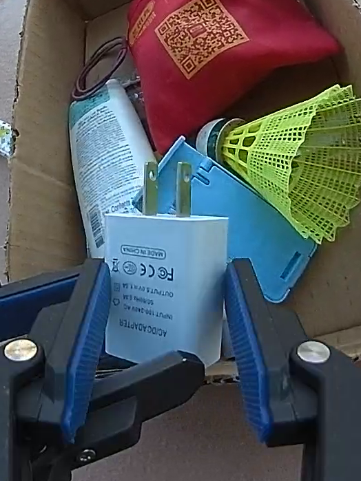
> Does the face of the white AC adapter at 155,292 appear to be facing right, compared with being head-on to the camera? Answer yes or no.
no
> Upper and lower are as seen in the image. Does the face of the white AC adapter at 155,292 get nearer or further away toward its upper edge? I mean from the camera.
nearer
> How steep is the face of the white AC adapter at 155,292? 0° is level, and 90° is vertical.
18°
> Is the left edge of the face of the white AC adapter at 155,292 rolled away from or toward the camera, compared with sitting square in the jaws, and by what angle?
28° away
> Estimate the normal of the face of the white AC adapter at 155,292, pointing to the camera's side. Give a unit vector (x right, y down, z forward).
(-0.44, 0.12, -0.89)
